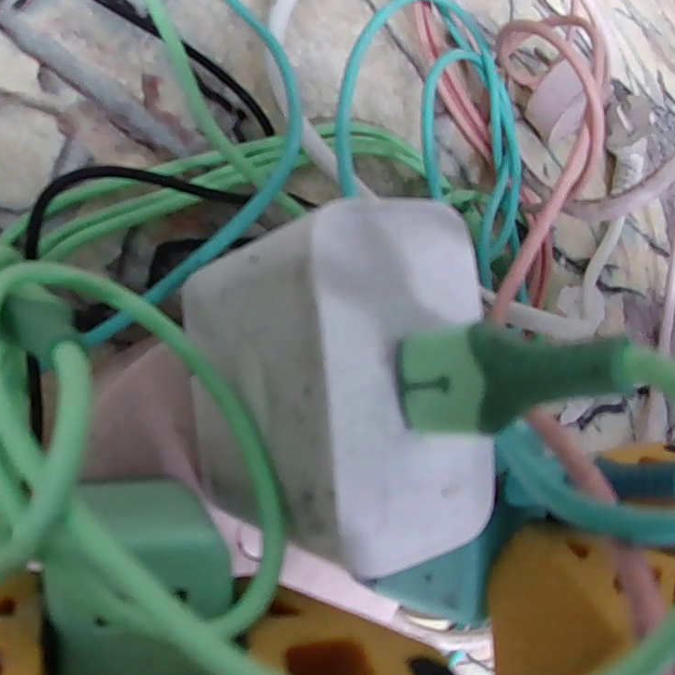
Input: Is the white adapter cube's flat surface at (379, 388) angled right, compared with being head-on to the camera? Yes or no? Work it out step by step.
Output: Normal (right, down, forward): x=0.49, y=-0.05, z=-0.87
Result: yes
